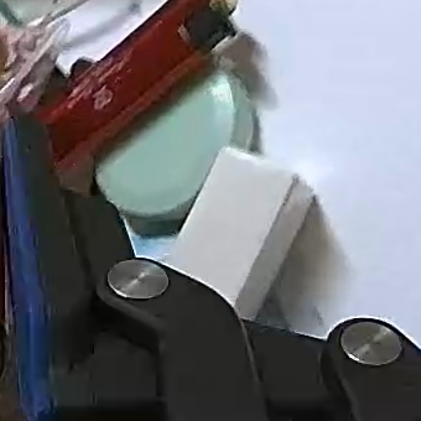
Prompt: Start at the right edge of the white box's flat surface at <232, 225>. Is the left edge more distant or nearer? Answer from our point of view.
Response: More distant.

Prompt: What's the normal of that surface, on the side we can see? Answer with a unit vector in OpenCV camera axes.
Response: x=-0.32, y=-0.16, z=-0.93

